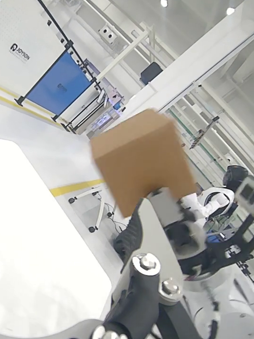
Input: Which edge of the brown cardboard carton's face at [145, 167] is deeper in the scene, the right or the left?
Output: the right edge
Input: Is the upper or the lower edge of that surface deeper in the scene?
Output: the lower edge
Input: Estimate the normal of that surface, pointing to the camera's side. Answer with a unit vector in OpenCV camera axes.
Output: (0.19, 0.40, -0.89)
